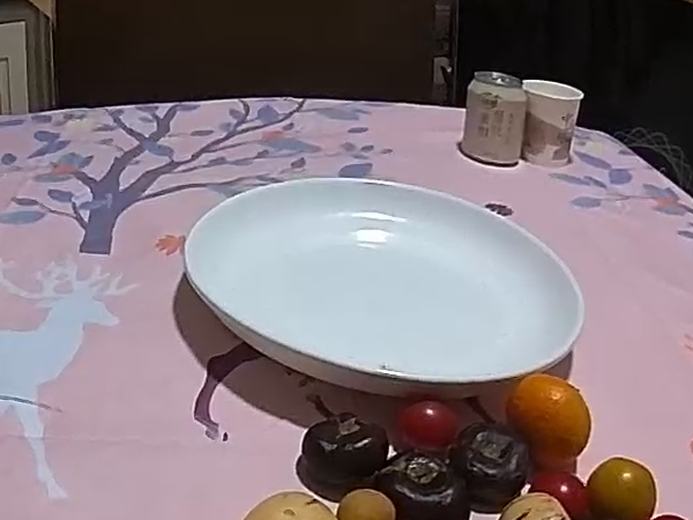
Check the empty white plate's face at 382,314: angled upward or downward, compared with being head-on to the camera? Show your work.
Normal (right, down, forward): [0.10, -0.88, -0.47]
Result: up
